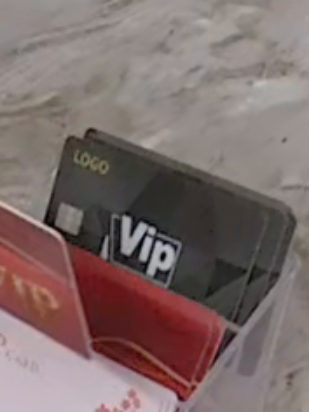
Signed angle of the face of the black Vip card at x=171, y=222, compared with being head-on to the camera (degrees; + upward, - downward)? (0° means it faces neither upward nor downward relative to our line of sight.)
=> 3
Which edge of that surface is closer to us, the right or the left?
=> Right.
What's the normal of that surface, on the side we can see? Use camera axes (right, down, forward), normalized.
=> (-0.49, -0.05, -0.87)
